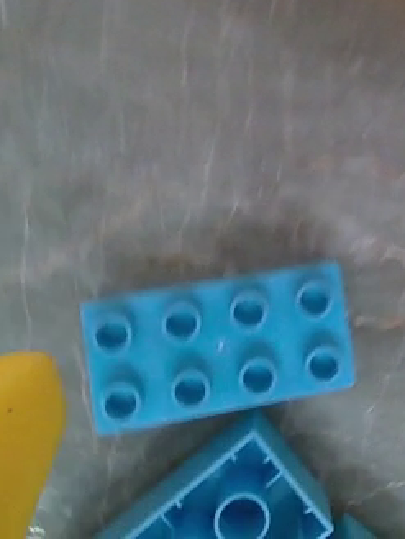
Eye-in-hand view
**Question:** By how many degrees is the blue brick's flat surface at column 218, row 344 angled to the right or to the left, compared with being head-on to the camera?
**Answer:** Left by 2 deg.

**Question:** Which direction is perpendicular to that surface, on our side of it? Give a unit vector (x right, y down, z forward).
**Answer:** x=-0.06, y=0.06, z=-1.00

